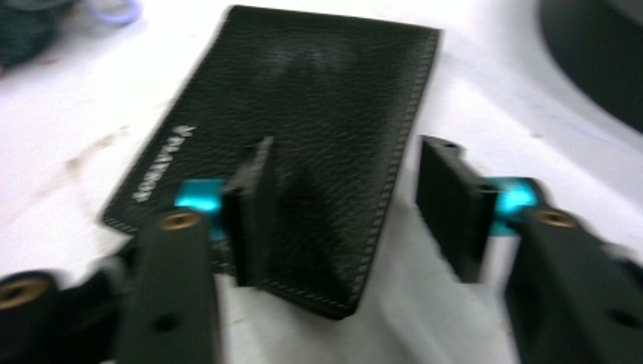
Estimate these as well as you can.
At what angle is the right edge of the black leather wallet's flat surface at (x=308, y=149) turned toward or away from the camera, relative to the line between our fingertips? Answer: 11 degrees toward.
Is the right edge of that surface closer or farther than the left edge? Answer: Closer.
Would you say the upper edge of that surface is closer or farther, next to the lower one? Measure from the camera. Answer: Farther.
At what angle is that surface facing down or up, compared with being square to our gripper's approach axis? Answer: 44 degrees up.
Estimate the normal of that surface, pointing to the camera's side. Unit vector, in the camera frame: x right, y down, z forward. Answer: x=-0.19, y=-0.44, z=-0.88
